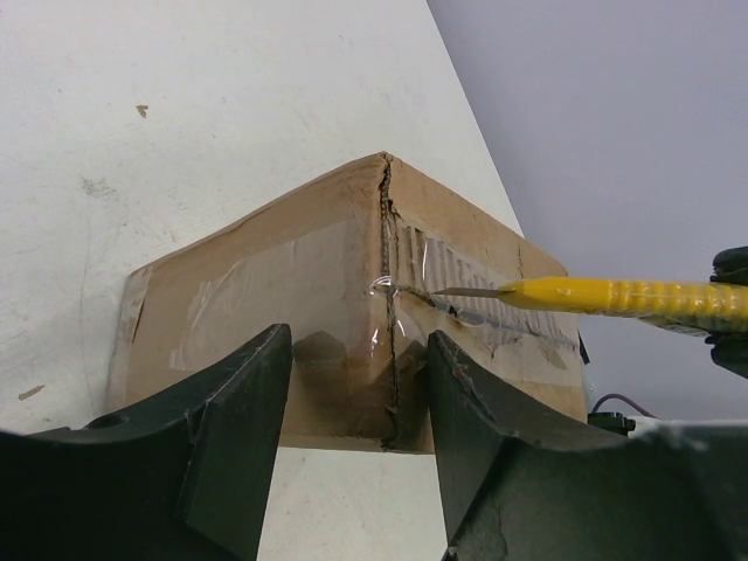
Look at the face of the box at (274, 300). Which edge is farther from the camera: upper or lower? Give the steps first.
Normal (right, down, forward): [-0.68, -0.22, -0.69]
Result: Upper.
